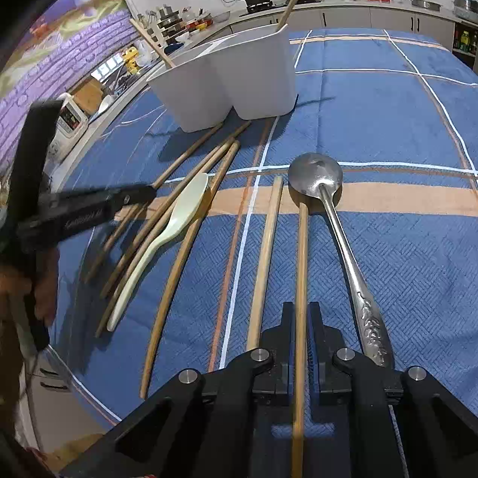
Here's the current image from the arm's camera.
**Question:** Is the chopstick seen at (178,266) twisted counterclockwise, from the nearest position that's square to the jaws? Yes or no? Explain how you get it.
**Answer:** Ends: upper (239,142); lower (142,398)
Axis, lower to upper (right, down, forward): [0.34, -0.89, 0.31]
Fingers: [0.24, -0.21, 0.95]
Result: No

